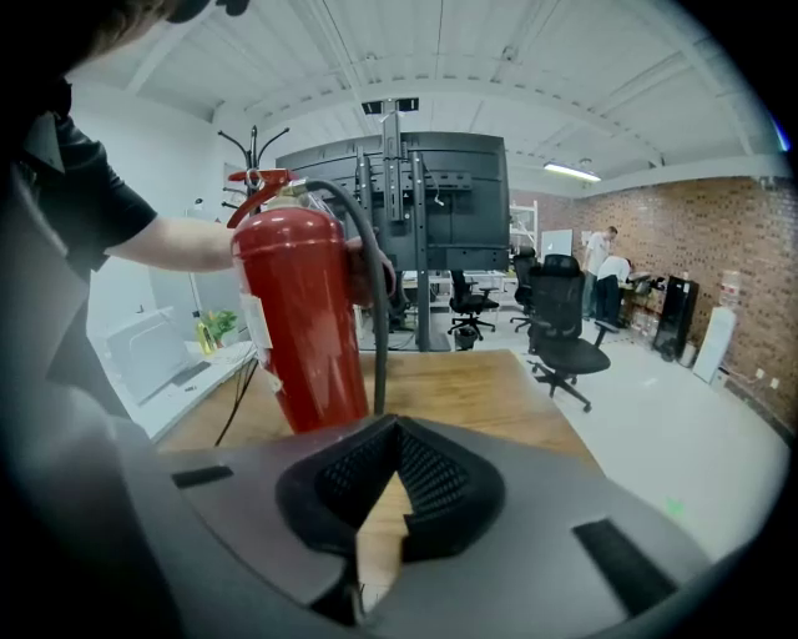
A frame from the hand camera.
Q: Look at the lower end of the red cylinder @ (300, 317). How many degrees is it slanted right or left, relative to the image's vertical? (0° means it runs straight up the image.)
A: 13° right
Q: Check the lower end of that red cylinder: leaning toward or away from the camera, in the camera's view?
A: away
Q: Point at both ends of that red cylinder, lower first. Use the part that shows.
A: (334, 429) and (282, 197)
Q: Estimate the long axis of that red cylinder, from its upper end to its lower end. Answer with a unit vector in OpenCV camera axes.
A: (0.06, 0.94, 0.34)
